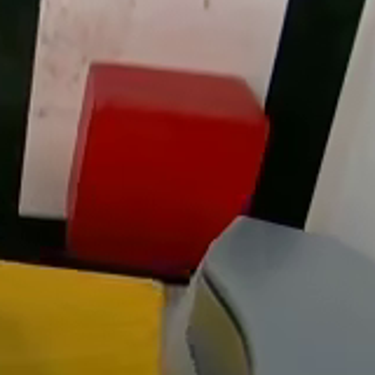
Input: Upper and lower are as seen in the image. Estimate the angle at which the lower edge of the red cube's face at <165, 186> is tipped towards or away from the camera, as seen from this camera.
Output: away from the camera by 18°
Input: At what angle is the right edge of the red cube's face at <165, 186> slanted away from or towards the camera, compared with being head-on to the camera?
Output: away from the camera by 3°
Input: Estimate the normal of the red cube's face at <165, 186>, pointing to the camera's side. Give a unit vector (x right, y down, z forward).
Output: x=0.08, y=0.31, z=-0.95
